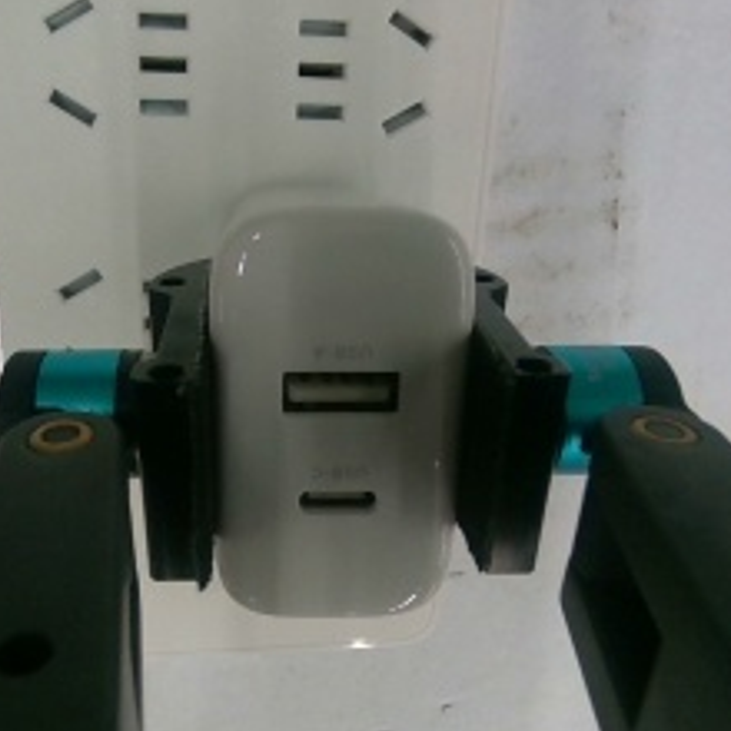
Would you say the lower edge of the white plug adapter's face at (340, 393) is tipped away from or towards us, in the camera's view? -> Away.
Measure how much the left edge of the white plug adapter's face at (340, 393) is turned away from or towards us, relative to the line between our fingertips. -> 1° away.
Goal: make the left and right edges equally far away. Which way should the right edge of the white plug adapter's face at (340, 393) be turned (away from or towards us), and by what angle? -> Turn it 5° towards us.
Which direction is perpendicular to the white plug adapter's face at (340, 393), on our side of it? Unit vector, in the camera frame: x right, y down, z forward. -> [0.12, 0.28, -0.95]
